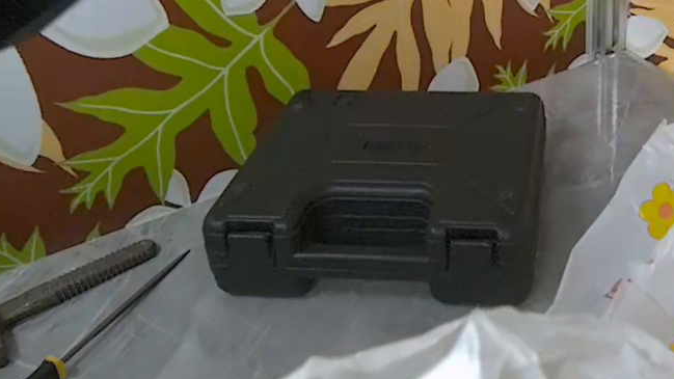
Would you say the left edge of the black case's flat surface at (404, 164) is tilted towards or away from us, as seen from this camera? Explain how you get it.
Normal (right, down, forward): (-0.16, -0.81, -0.57)
Result: away
